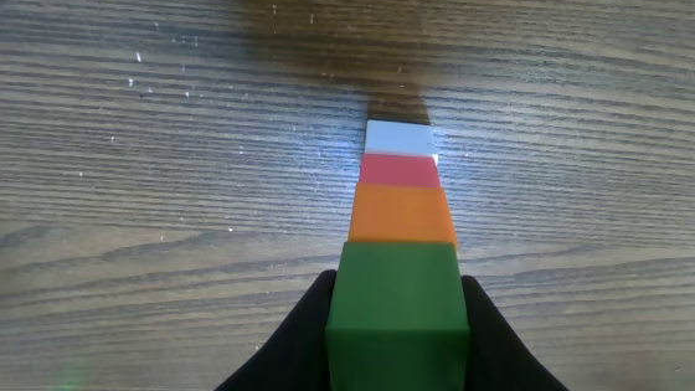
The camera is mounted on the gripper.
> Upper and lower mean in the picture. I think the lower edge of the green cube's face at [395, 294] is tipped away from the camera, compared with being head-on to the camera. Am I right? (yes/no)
no
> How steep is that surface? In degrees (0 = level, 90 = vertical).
88 degrees
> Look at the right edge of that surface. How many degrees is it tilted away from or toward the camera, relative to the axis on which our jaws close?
5 degrees away from the camera
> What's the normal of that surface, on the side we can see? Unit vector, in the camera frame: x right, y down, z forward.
x=-0.03, y=-0.83, z=-0.56
